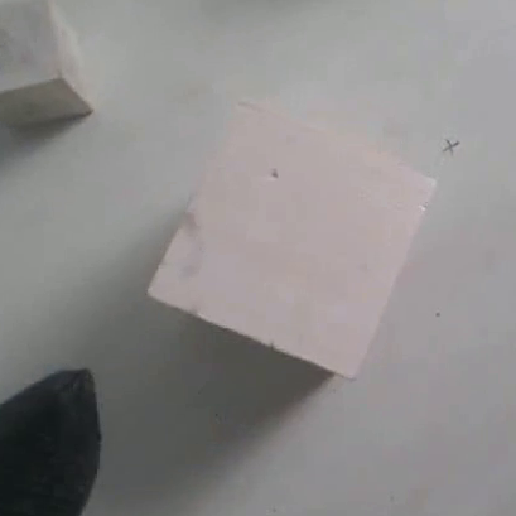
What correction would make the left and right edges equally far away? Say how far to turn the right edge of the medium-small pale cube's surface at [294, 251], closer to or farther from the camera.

Turn it farther from the camera by 1 degree

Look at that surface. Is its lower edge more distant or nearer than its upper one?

Nearer

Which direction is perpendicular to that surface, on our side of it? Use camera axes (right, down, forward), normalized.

(-0.07, -0.13, -0.99)

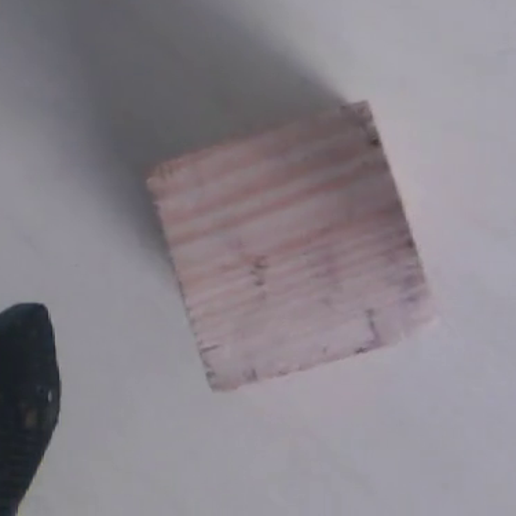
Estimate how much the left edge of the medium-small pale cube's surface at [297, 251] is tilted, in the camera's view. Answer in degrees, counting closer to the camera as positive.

-2

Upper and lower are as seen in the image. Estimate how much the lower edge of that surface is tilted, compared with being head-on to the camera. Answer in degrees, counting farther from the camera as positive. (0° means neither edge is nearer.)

7

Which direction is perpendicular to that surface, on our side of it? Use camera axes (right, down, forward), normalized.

(-0.10, 0.13, -0.99)

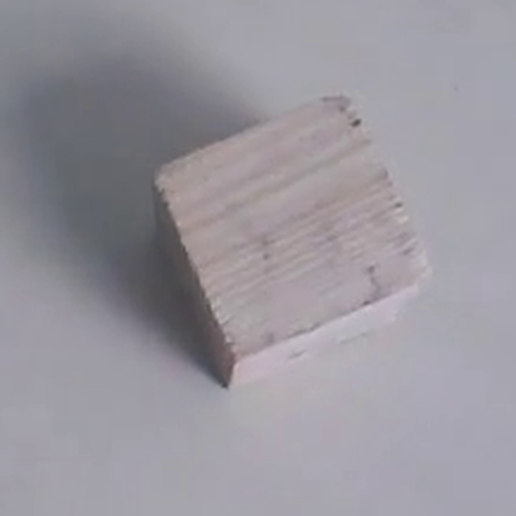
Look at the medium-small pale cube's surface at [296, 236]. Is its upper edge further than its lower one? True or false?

True

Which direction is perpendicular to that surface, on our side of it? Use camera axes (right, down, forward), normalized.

(0.05, -0.27, -0.96)

